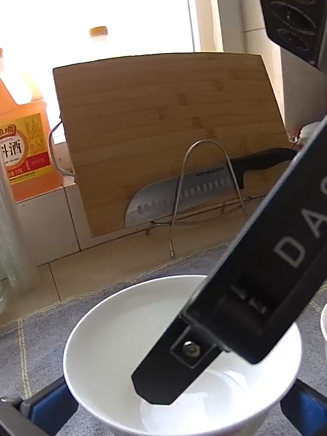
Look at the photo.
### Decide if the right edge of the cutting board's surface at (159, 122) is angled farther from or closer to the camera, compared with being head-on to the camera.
farther

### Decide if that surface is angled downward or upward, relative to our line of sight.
up

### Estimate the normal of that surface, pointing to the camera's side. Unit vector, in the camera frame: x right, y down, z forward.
(0.34, -0.07, -0.94)

